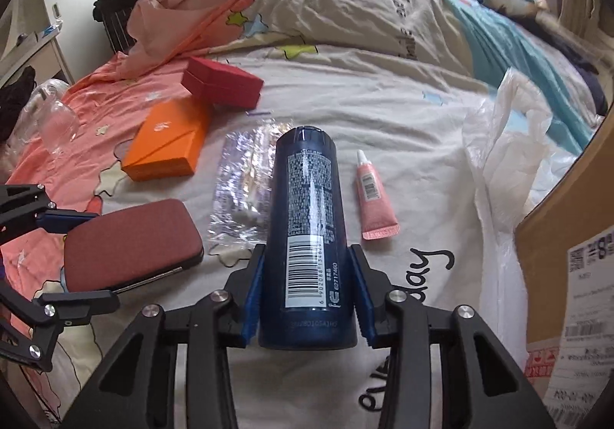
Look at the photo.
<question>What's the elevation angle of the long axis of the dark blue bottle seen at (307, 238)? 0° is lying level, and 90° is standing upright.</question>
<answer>5°.</answer>
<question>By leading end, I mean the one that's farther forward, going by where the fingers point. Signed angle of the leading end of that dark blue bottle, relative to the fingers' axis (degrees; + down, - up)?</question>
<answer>-35</answer>
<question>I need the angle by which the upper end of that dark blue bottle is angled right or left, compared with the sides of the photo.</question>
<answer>0°.</answer>
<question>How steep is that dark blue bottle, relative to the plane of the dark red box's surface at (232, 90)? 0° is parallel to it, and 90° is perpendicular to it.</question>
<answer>47°.</answer>
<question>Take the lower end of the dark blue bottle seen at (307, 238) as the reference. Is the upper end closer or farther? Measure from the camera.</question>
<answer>Farther.</answer>
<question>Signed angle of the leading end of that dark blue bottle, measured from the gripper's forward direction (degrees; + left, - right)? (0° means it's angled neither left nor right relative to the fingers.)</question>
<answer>0</answer>
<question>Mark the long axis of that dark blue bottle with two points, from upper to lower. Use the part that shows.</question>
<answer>(307, 126) and (306, 350)</answer>
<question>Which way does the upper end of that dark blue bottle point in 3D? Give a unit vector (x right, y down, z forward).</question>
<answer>[0.01, -0.82, 0.58]</answer>
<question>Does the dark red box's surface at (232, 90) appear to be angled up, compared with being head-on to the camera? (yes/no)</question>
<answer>No.</answer>
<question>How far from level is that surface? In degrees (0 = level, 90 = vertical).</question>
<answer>86°.</answer>
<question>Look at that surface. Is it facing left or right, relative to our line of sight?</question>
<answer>Right.</answer>
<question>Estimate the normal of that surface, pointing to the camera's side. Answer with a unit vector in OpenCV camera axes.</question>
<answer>[0.67, 0.58, -0.46]</answer>
